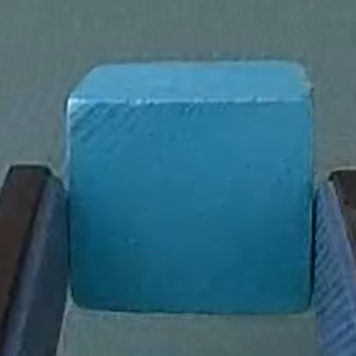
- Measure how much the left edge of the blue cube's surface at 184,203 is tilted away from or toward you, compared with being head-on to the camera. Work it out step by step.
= Normal (right, down, forward): [-0.12, 0.26, -0.96]
Result: away from me by 7°
